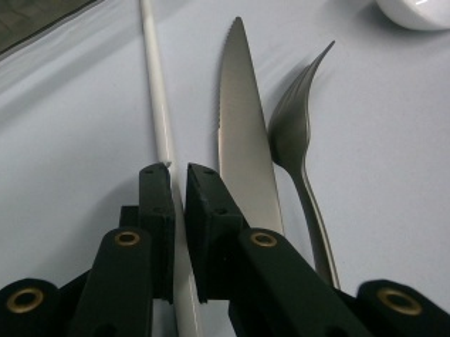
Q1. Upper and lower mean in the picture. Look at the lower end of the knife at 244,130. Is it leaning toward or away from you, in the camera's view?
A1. Toward me

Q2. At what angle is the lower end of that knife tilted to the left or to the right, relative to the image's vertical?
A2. To the right by 8 degrees

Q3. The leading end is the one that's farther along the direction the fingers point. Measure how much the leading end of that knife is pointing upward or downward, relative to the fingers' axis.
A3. Upward by 48 degrees

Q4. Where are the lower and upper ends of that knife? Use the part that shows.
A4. 259,235 and 228,20

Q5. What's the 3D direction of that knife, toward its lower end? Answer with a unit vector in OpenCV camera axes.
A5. [0.09, 0.91, -0.41]

